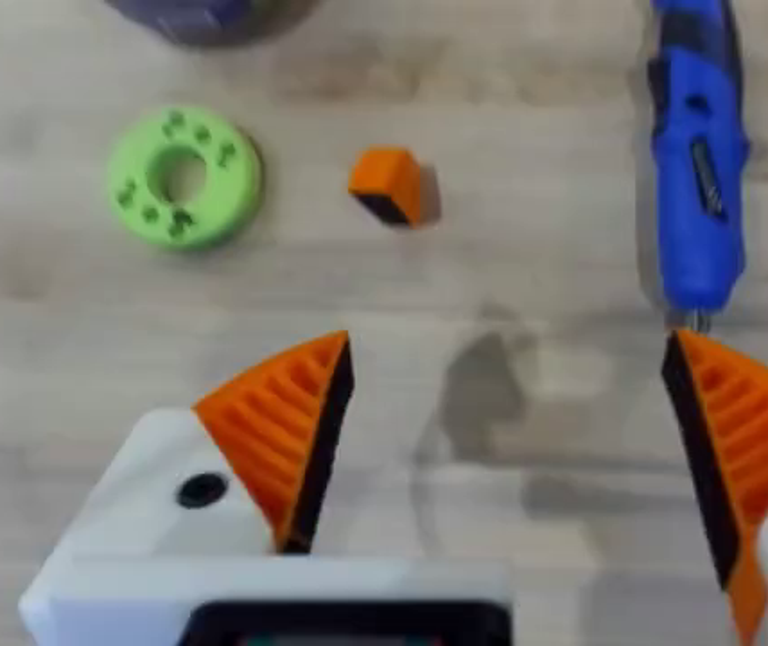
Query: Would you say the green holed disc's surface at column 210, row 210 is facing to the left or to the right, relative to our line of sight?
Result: Left.
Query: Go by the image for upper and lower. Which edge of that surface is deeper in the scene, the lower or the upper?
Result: Upper.
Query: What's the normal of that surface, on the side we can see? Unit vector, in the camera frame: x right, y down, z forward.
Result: (-0.22, -0.09, -0.97)
